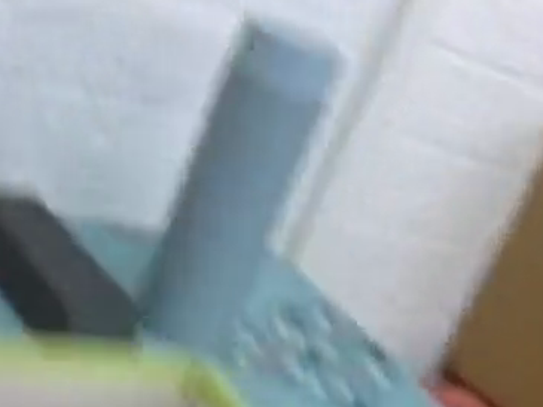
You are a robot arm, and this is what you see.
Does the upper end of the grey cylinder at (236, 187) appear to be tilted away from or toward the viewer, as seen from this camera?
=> Toward the viewer
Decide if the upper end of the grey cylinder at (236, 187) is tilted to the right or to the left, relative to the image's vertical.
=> To the right
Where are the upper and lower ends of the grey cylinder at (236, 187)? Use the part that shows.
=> (299, 33) and (174, 343)
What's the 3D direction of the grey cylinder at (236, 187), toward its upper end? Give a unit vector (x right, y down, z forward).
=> (0.37, -0.89, -0.26)
